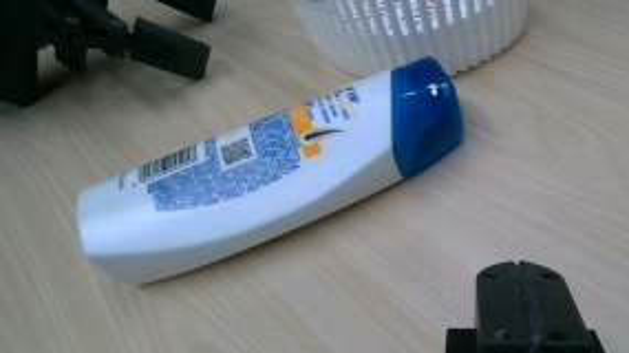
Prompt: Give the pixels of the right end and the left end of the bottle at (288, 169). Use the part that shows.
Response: (458, 97) and (86, 254)

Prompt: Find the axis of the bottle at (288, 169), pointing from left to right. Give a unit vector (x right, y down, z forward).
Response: (0.91, -0.42, -0.08)

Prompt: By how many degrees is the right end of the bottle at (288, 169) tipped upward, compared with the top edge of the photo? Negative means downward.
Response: 23

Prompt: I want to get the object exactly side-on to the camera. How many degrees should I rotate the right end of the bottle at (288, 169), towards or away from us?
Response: Turn it away from us by 7°.

